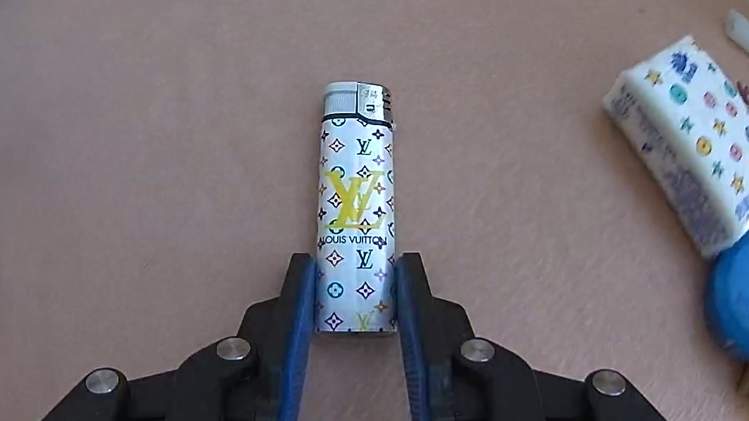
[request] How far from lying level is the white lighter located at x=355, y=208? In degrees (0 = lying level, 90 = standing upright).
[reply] 1°.
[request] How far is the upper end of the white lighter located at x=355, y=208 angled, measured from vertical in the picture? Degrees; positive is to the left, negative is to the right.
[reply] 0
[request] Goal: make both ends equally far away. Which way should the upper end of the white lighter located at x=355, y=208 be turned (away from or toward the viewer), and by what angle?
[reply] Turn it toward the viewer by 22°.
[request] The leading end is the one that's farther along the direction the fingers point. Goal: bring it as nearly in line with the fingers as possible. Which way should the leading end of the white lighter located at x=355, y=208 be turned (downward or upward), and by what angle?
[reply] Turn it downward by 48°.
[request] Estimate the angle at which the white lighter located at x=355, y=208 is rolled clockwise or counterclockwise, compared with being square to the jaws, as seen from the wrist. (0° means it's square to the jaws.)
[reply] 0°.
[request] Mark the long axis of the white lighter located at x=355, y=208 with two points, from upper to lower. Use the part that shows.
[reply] x=355, y=82 and x=354, y=333
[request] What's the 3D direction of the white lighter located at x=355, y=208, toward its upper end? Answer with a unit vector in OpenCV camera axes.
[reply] (-0.02, -0.94, 0.34)
